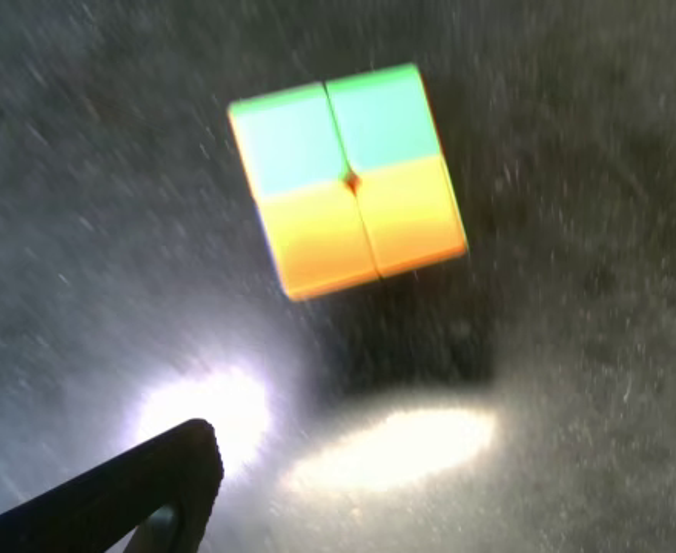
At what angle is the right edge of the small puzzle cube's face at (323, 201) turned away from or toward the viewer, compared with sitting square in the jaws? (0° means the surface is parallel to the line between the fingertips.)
away by 9 deg
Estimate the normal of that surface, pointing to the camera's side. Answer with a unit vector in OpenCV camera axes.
(-0.09, 0.04, -1.00)
